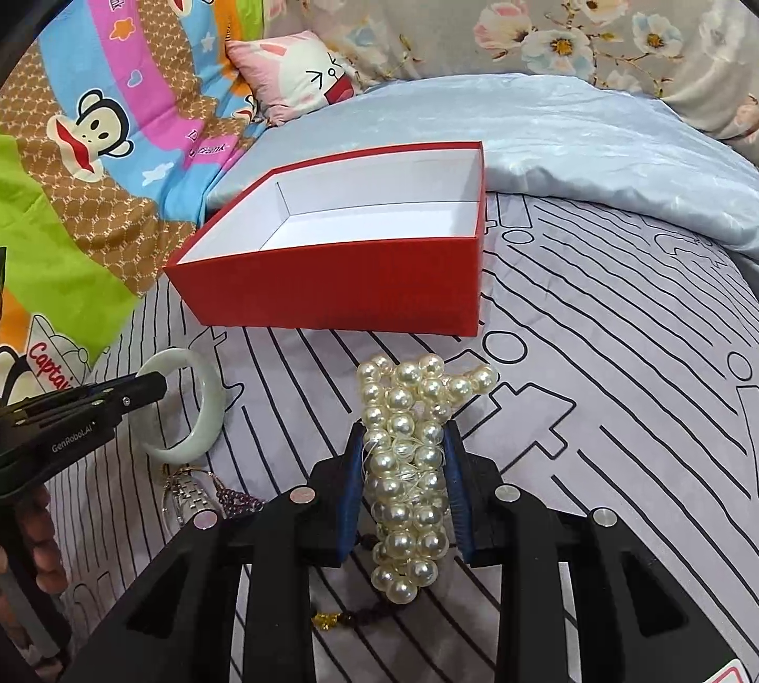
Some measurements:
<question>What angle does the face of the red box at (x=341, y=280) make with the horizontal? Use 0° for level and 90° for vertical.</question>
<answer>89°</answer>
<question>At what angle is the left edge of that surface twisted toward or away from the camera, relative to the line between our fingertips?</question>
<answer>away by 11°</answer>
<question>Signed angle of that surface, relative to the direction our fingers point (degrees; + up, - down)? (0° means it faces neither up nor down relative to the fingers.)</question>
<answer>-38</answer>
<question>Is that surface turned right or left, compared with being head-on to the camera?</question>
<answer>left</answer>
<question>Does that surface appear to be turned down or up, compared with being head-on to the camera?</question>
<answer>down</answer>
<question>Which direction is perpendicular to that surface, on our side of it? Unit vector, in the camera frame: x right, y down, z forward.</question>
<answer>(-0.24, 0.76, -0.60)</answer>
